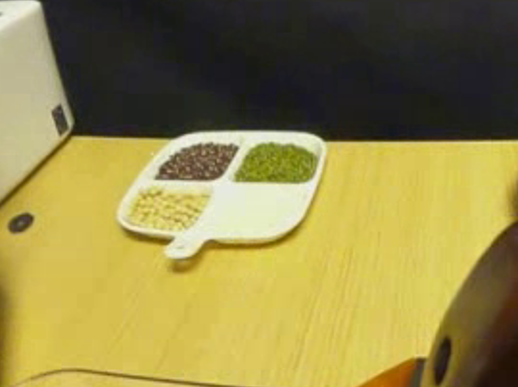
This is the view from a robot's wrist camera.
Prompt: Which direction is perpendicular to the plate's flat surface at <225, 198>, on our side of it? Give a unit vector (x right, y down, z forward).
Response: x=-0.17, y=-0.80, z=-0.58

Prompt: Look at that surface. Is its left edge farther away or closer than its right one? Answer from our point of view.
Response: Farther away.

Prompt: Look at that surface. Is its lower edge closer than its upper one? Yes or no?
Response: Yes.

